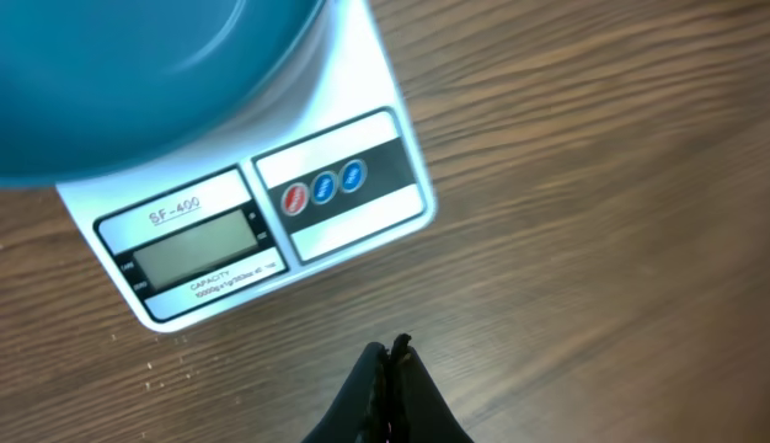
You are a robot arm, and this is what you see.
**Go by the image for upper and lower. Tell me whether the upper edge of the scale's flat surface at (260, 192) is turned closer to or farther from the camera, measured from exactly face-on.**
closer

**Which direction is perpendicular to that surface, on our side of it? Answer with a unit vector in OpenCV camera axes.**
(0.17, 0.25, -0.95)

